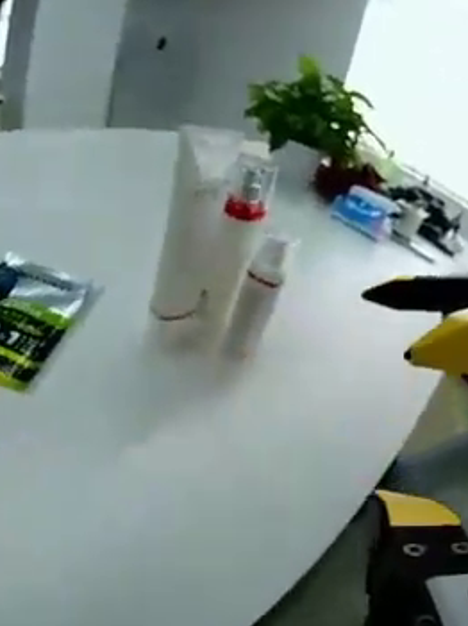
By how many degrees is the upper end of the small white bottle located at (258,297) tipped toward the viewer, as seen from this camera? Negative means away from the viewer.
29
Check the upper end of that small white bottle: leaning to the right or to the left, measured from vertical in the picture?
right
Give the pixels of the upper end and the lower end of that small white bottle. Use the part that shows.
(281,236) and (234,357)
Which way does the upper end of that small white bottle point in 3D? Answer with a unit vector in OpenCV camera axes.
(0.30, -0.80, -0.52)
